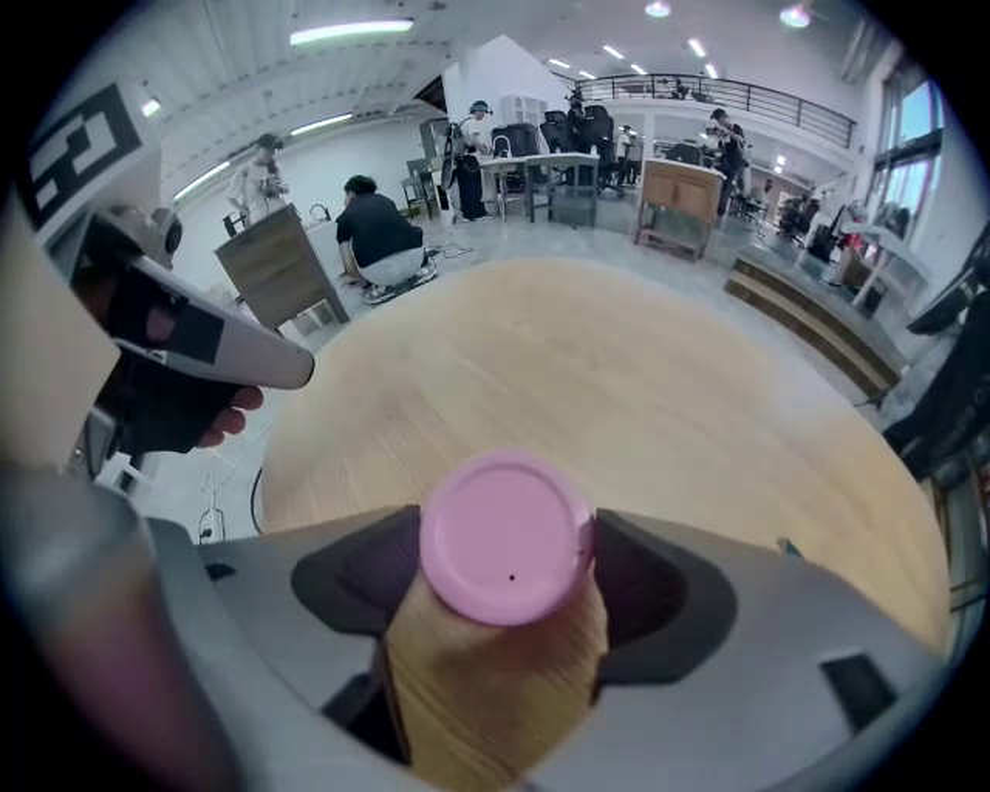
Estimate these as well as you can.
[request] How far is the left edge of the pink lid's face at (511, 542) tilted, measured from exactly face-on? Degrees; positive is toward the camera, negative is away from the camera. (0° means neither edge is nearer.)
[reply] -4
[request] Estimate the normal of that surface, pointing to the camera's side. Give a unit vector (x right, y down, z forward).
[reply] (-0.12, -0.66, -0.74)
